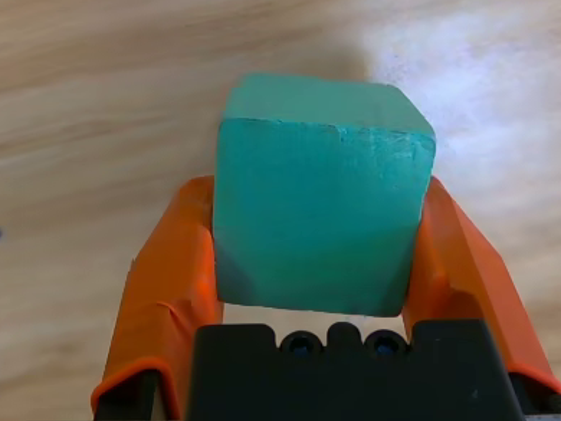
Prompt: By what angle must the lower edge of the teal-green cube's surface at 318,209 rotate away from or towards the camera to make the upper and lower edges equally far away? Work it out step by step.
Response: Normal (right, down, forward): (0.00, 0.45, -0.89)
Result: Turn it towards the camera by 27°.

